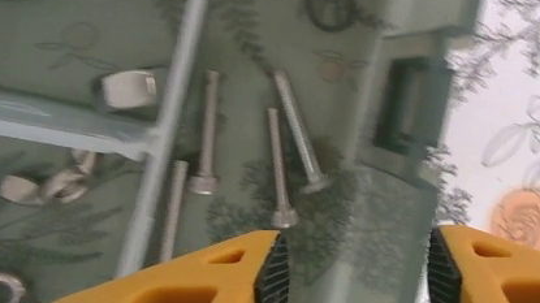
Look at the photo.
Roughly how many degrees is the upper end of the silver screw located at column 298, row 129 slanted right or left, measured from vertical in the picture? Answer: Left by 20 degrees.
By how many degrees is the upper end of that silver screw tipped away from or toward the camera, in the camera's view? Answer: Toward by 6 degrees.
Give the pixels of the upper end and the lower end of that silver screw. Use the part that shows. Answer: column 277, row 70 and column 319, row 190
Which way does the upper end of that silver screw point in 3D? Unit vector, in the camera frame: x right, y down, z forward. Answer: [-0.34, -0.93, -0.13]
